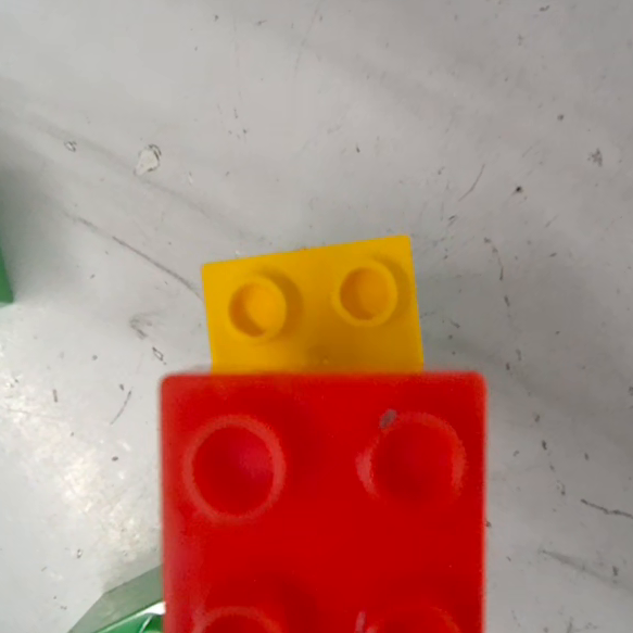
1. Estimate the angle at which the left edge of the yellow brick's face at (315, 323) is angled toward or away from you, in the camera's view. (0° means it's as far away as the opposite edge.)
away by 4°
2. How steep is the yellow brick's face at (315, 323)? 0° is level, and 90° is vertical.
5°
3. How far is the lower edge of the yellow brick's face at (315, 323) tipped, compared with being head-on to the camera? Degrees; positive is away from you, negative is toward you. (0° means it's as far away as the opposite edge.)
-6
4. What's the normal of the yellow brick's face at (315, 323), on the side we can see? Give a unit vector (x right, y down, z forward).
x=-0.06, y=-0.12, z=-0.99
